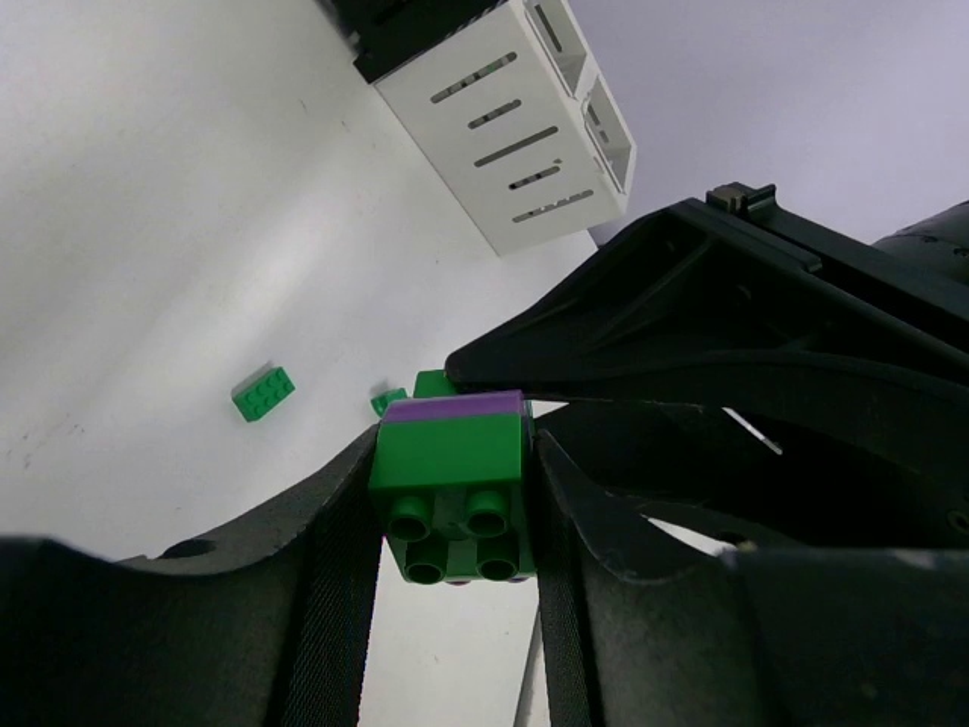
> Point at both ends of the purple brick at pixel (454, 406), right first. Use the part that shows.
(524, 400) and (383, 413)
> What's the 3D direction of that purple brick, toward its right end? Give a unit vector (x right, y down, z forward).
x=1.00, y=-0.09, z=0.00
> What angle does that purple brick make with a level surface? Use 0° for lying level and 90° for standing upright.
55 degrees.
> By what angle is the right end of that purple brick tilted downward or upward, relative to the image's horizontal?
5 degrees up.
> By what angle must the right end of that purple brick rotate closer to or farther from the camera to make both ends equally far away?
Turn it 3 degrees farther from the camera.
